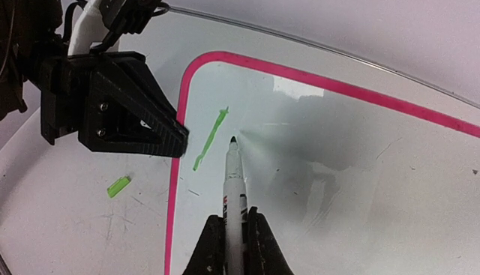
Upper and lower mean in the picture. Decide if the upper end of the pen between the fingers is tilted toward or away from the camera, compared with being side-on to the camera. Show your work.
Ends: upper [234, 136]; lower [234, 274]
Axis, lower to upper (right, down, forward): x=-0.02, y=-0.49, z=0.87
Result: Away.
